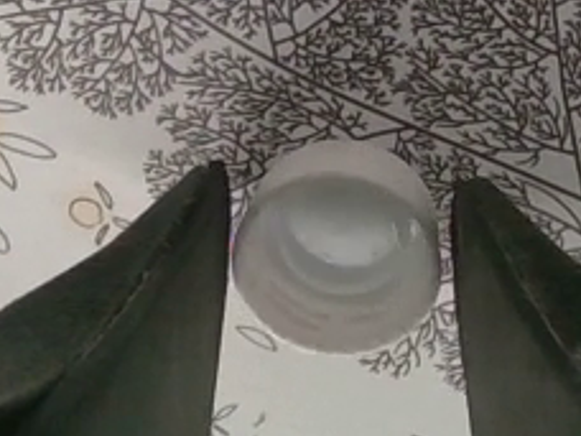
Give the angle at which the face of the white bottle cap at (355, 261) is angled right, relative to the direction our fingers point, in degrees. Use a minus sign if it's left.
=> -4
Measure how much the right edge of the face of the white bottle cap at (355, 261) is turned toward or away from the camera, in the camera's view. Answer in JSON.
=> {"direction": "toward", "degrees": 3}
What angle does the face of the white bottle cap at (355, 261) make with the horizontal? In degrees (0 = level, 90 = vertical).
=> 5 degrees
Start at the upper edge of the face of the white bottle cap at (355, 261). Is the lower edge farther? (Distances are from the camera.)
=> Yes
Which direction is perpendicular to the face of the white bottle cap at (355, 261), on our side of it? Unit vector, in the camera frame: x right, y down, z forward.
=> [-0.11, 0.41, -0.91]
